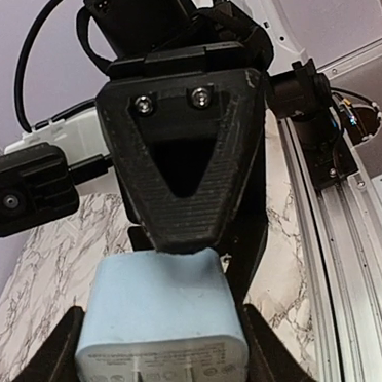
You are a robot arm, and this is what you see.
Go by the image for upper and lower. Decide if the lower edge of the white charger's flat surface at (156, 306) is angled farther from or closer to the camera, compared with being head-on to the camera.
Closer.

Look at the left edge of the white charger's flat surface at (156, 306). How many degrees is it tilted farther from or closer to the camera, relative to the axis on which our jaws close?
4 deg farther.

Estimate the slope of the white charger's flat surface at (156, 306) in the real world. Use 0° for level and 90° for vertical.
33 deg.

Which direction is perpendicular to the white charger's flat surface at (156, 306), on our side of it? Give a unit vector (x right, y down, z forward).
[-0.06, -0.93, -0.37]

